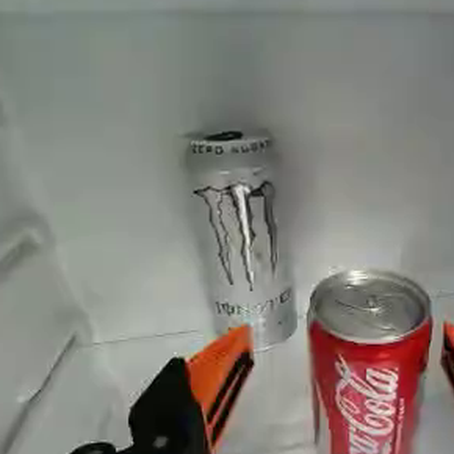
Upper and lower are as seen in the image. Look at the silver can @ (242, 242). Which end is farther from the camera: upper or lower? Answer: the lower end
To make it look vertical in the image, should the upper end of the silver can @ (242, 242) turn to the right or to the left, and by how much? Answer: turn it to the right by 9 degrees
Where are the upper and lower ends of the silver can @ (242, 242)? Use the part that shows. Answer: (224, 131) and (259, 347)
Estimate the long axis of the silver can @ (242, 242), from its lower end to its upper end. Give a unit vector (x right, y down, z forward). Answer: [-0.14, -0.91, -0.39]
